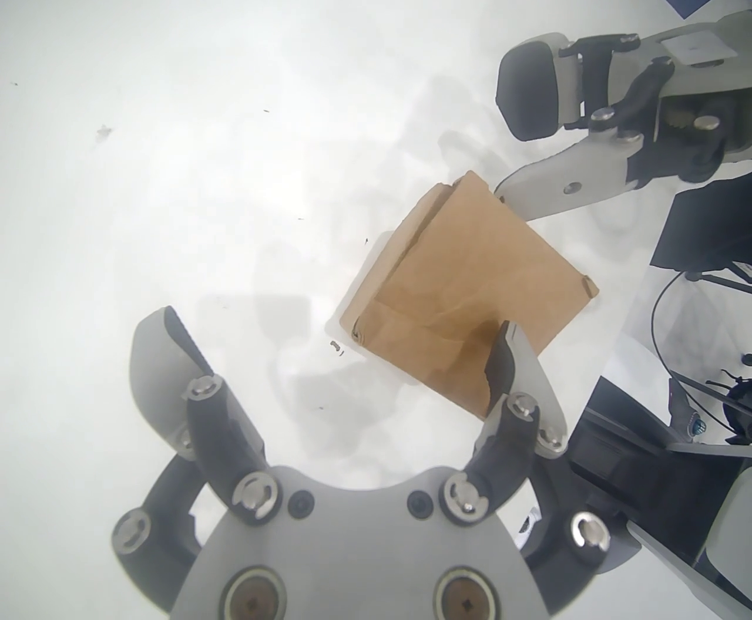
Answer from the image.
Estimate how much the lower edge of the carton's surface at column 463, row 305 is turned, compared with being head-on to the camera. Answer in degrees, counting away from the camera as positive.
14
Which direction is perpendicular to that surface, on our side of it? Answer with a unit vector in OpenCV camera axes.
(-0.11, 0.25, -0.96)
